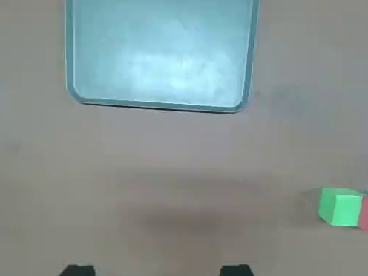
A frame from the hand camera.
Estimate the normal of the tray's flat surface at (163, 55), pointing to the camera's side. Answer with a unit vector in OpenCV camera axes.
[-0.01, 0.06, -1.00]

